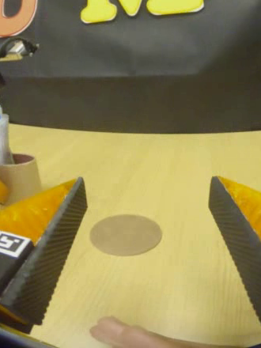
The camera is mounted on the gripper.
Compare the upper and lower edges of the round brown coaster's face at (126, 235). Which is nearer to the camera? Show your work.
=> Normal (right, down, forward): [-0.11, -0.83, -0.55]
Result: the lower edge
